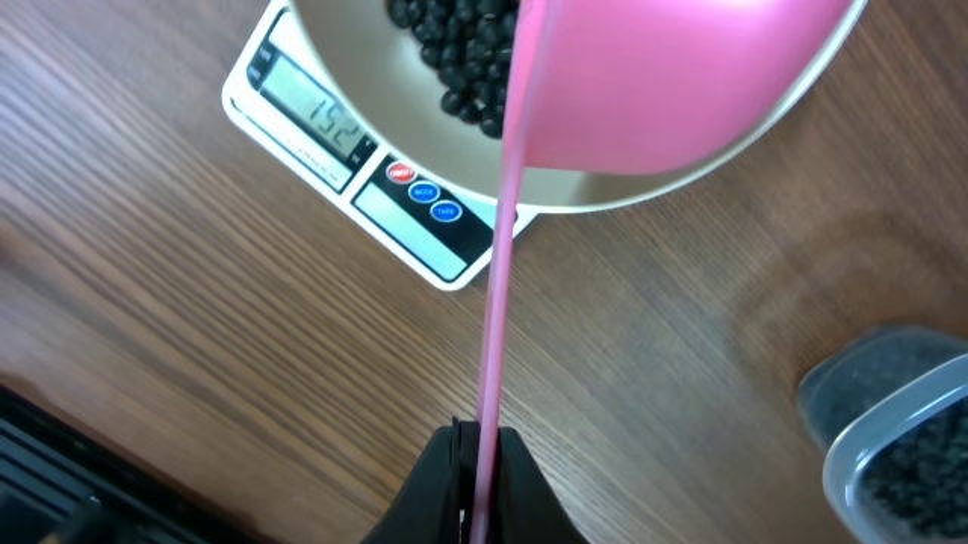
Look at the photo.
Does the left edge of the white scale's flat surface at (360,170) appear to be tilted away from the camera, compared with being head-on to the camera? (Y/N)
Y
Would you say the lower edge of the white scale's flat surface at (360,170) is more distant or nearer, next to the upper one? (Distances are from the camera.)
More distant
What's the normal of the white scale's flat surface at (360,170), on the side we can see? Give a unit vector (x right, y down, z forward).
x=-0.10, y=0.43, z=-0.90
